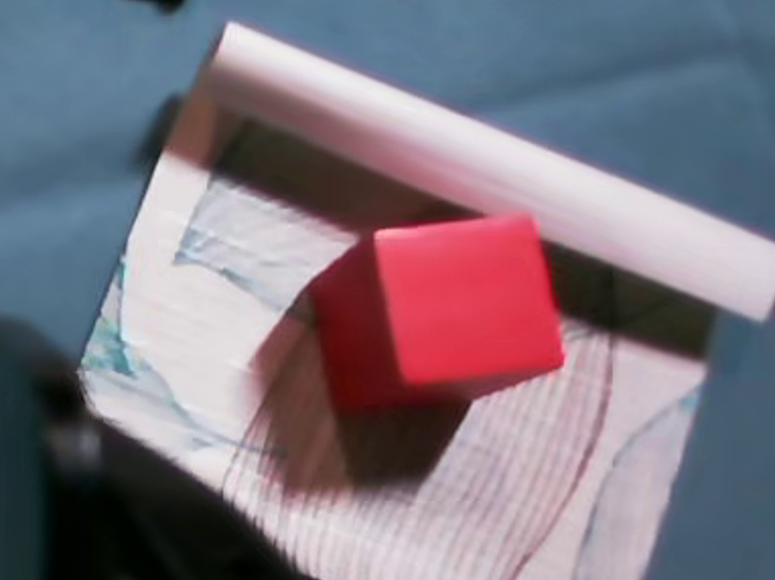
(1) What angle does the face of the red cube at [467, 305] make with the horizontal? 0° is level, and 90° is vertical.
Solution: 7°
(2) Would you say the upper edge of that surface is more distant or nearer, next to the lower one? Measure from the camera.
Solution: more distant
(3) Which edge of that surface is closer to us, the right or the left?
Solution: left
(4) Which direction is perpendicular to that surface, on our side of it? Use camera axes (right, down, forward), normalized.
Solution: [0.39, -0.19, -0.90]
